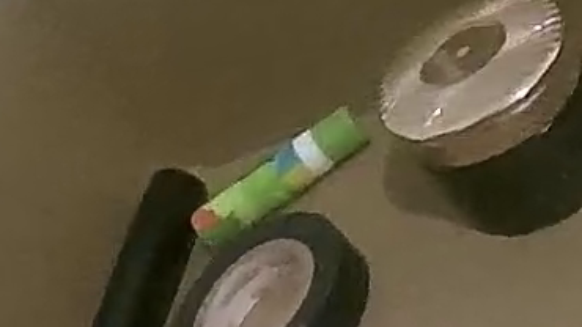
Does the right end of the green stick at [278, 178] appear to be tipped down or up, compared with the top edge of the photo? Up
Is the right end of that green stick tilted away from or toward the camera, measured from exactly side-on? Toward
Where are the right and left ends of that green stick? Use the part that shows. [362, 122] and [195, 235]
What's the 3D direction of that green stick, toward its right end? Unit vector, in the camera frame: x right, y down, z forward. (0.80, -0.55, -0.25)
